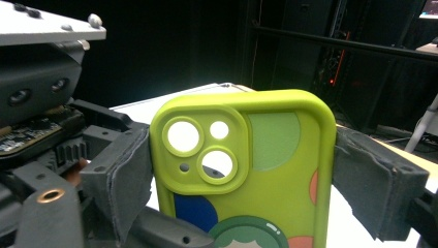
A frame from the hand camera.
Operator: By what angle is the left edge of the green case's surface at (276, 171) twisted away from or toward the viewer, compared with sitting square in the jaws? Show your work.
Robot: Normal (right, down, forward): [-0.02, 0.24, -0.97]
Line between the fingertips: [1.00, 0.01, 0.01]
Result: 2 degrees away
